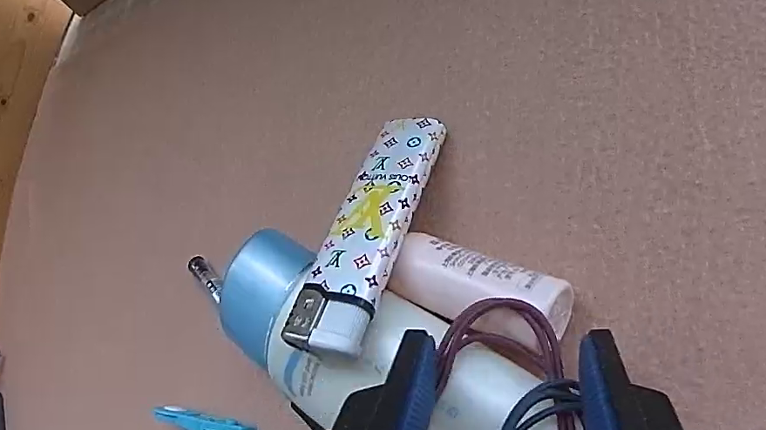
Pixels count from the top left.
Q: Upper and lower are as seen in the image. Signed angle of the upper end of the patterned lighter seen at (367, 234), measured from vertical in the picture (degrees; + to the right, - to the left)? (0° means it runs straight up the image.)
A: 24
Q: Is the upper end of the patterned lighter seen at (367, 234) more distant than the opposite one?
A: yes
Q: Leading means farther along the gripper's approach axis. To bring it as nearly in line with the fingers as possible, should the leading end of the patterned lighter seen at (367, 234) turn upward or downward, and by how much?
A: turn it 39 degrees downward
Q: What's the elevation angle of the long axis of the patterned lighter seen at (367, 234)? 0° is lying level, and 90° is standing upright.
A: 24 degrees
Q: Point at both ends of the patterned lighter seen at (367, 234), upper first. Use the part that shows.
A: (424, 113) and (314, 356)
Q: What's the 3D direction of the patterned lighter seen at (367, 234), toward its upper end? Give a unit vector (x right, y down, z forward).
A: [0.36, -0.79, 0.49]
